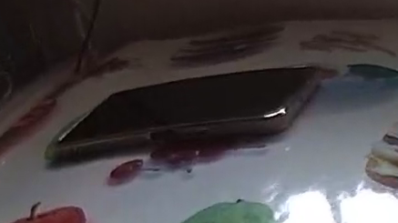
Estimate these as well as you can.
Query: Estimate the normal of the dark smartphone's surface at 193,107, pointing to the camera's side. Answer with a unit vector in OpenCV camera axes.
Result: x=-0.29, y=-0.88, z=-0.38
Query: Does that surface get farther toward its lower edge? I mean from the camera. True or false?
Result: false
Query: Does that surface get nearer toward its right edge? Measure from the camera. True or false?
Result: true
